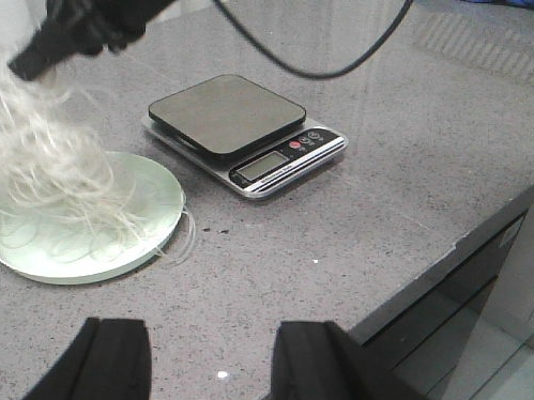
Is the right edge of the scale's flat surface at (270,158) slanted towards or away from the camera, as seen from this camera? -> away
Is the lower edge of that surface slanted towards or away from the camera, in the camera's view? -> towards
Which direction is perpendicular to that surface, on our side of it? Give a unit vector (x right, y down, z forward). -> x=0.11, y=-0.73, z=-0.67
